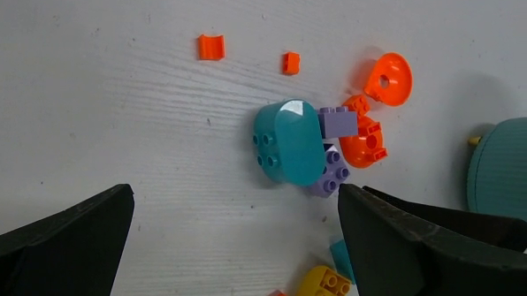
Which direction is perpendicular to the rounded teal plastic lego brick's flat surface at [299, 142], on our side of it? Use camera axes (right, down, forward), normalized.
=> (0.46, 0.00, -0.89)
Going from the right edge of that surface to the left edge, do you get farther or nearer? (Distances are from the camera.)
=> nearer
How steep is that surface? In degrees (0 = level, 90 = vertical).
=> 1°
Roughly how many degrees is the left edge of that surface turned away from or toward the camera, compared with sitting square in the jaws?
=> 25° toward
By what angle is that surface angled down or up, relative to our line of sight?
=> 1° up
